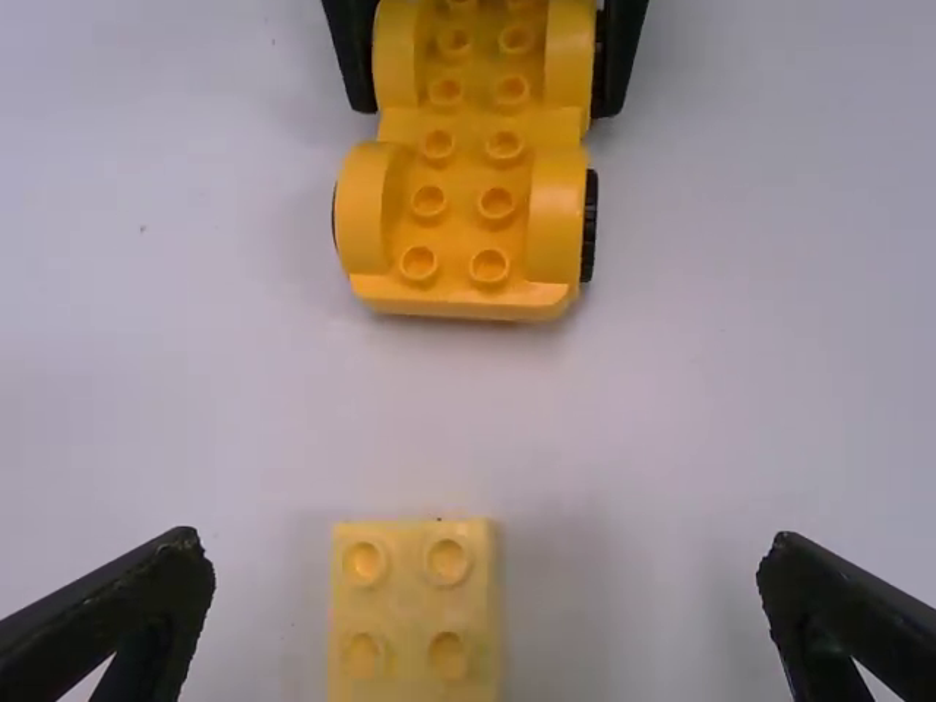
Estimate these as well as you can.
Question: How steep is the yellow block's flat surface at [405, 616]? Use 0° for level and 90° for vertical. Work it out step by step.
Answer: Normal (right, down, forward): (-0.10, -0.34, -0.93)
Up: (-0.15, -0.32, -0.94)
Result: 3°

